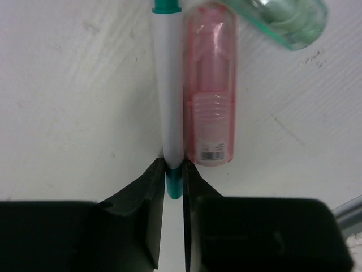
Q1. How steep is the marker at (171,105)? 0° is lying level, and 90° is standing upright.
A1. 2 deg

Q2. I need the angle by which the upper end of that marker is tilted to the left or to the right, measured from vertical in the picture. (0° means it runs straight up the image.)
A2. Left by 3 deg

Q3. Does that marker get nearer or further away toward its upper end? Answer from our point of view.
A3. Nearer

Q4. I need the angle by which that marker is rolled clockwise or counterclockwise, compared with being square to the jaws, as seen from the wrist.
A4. 0 deg

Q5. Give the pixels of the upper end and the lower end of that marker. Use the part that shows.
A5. (165,0) and (176,198)

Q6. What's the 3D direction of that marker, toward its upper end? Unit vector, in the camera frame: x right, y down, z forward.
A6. x=-0.02, y=-0.80, z=-0.59

